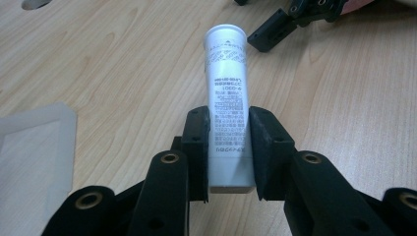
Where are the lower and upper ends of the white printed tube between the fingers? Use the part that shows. (x=232, y=193) and (x=225, y=24)
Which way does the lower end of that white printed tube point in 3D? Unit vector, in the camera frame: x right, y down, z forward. x=0.00, y=0.93, z=-0.37
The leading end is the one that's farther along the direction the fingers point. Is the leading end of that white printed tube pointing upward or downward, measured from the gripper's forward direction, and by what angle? up by 51 degrees
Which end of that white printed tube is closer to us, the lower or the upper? lower
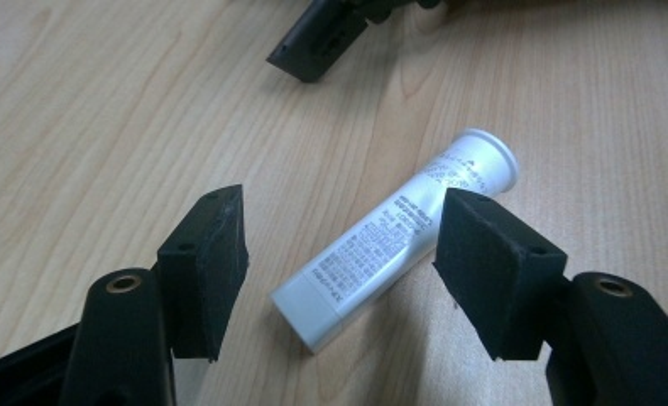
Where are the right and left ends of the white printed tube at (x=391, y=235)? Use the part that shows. (x=492, y=134) and (x=295, y=330)
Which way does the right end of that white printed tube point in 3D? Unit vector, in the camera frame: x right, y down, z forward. x=0.71, y=-0.63, z=0.31
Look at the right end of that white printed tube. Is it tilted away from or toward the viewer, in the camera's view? away
